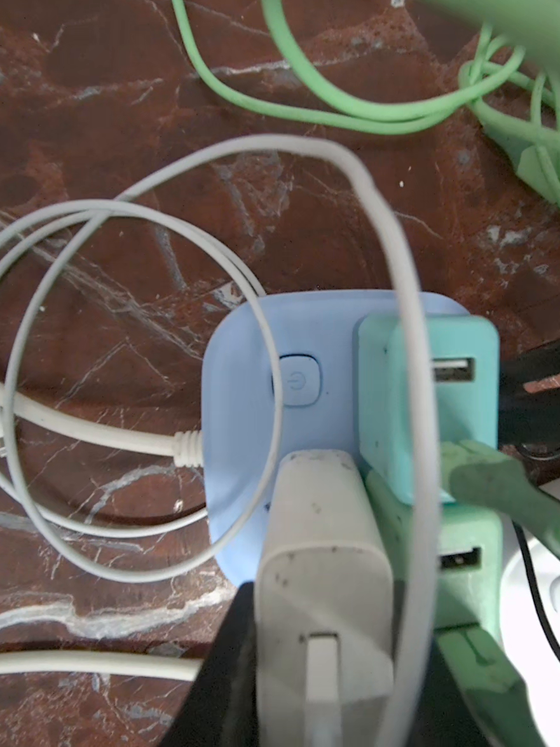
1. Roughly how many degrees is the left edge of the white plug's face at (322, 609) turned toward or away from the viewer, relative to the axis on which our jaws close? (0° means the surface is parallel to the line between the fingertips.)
Toward the viewer by 2°
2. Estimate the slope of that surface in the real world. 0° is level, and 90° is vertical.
7°
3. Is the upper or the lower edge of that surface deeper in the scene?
The lower edge
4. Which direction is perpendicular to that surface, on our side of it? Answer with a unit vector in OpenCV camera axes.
x=-0.06, y=0.07, z=-1.00
